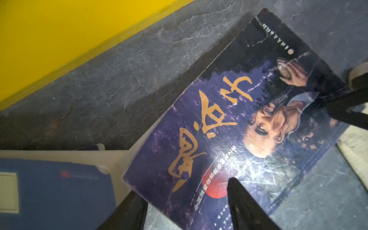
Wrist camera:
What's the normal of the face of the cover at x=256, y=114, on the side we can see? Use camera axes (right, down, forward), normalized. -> (0.04, -0.06, -1.00)
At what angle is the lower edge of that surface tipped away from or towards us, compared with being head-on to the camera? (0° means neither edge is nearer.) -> 4 degrees towards
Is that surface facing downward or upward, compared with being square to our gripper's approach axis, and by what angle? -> 30 degrees up
